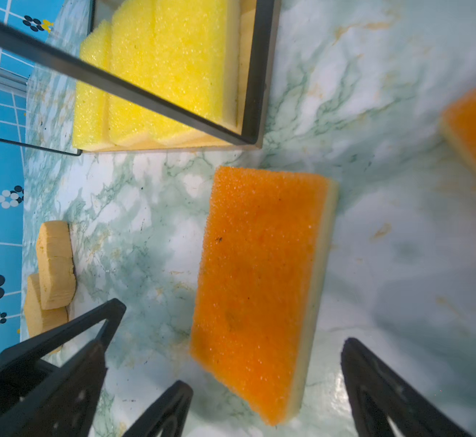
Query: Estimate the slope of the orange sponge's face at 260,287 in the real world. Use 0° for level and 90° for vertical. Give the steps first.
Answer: Normal (right, down, forward): (-0.61, -0.03, -0.80)
Up: (-0.61, -0.03, -0.79)
Result: 0 deg
